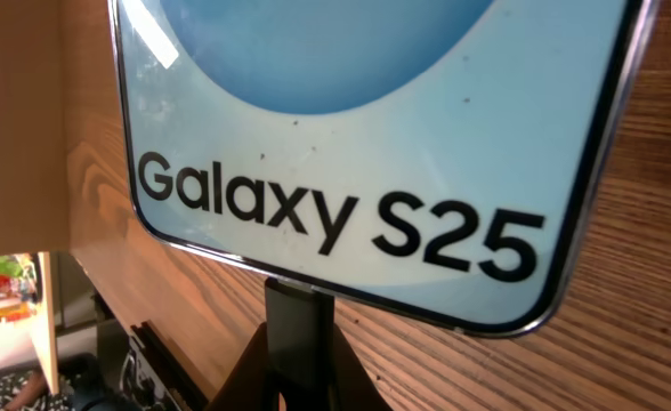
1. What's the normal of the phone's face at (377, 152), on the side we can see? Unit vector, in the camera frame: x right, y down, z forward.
(-0.39, 0.25, -0.89)
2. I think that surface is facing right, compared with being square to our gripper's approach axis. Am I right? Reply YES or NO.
NO
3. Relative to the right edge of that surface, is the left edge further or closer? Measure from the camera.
further
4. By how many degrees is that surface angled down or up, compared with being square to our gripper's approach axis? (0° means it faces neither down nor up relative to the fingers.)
8° up
